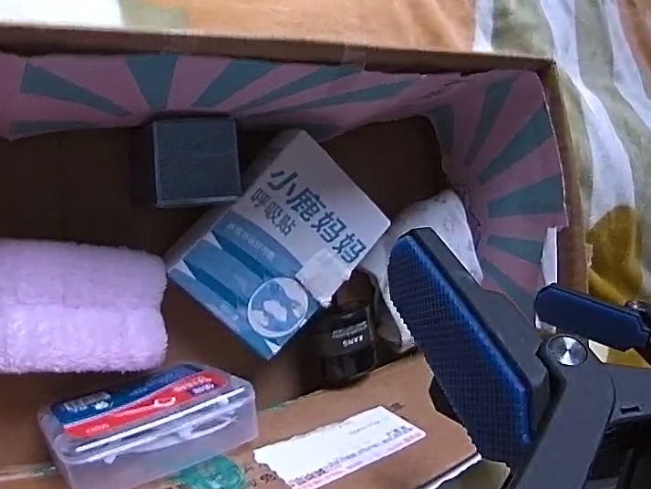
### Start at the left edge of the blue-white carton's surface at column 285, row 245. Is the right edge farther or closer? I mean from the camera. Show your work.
Normal (right, down, forward): (0.41, 0.19, -0.89)
Result: farther

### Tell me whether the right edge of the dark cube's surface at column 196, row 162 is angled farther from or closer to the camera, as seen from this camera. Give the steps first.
Normal (right, down, forward): (0.55, 0.12, -0.82)
Result: farther from the camera

